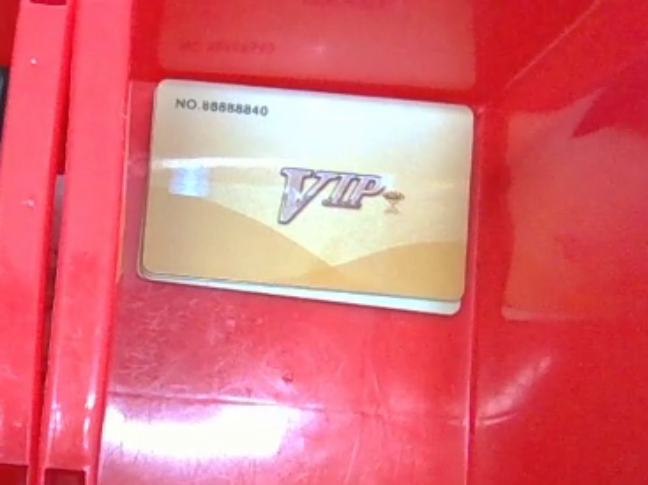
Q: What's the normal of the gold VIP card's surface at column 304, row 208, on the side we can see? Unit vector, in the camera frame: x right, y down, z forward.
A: (0.31, -0.29, -0.90)
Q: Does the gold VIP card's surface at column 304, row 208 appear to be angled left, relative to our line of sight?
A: no
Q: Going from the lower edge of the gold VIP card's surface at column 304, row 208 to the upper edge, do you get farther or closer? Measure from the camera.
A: farther
